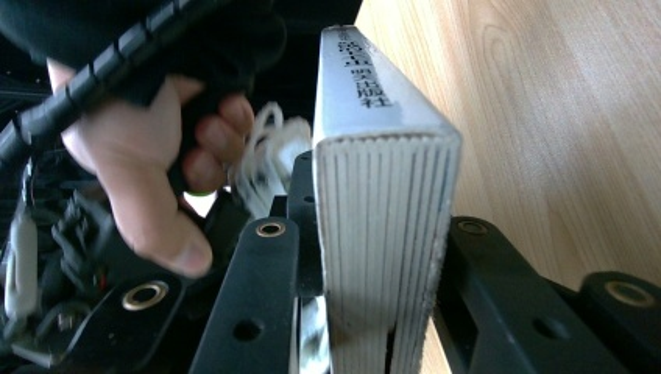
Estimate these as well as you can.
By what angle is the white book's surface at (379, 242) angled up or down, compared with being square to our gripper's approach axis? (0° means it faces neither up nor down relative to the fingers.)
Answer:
11° down
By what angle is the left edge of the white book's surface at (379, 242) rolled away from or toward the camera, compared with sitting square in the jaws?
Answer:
1° away from the camera
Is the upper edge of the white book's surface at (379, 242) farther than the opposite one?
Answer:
No
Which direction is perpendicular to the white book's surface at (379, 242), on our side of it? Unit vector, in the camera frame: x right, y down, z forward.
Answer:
(-0.02, 0.47, -0.88)
